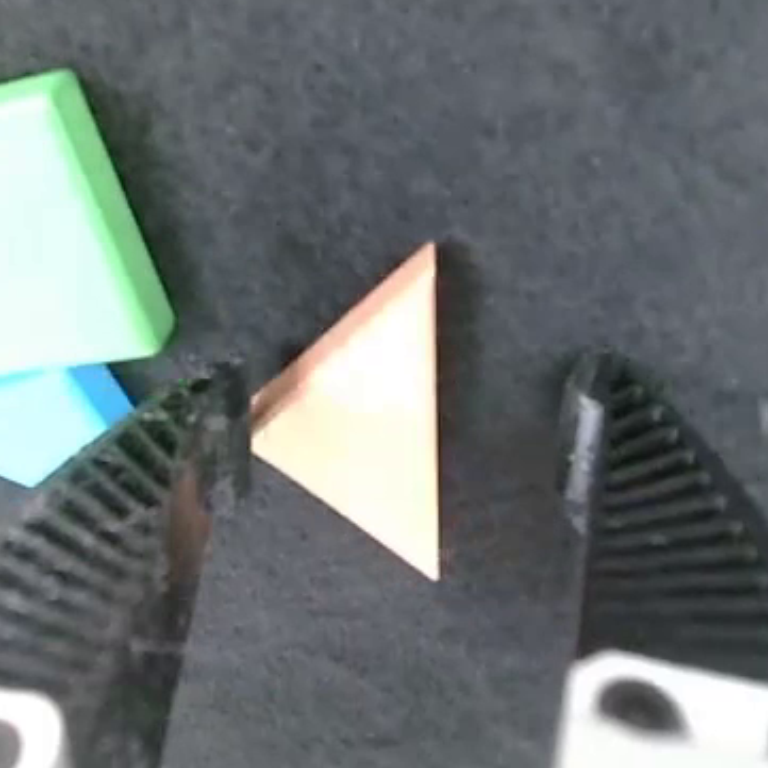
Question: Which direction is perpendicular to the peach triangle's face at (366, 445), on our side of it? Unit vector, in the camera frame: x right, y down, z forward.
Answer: [-0.16, 0.62, -0.77]

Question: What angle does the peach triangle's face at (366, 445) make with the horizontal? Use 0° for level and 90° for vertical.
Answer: 1°

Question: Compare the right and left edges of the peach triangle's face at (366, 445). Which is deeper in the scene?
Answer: the left edge

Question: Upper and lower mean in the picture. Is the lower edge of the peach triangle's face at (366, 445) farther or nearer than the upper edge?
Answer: farther

